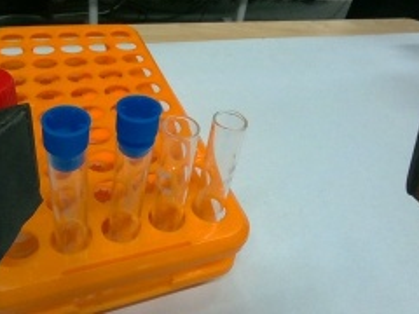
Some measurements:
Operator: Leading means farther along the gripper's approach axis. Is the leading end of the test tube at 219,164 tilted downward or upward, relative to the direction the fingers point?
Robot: Down.
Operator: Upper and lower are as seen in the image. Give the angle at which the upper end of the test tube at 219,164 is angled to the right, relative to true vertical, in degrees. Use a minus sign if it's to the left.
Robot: 0
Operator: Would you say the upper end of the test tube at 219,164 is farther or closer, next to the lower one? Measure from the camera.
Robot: Closer.
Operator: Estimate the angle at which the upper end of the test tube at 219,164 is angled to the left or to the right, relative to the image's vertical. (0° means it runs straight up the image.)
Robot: 13° right.
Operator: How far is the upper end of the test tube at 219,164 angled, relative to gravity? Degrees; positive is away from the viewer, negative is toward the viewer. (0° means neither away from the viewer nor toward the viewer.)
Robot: 1
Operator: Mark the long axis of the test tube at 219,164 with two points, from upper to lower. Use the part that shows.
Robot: 232,111 and 206,220
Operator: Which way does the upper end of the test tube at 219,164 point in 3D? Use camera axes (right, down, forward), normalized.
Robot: (0.16, -0.74, -0.65)
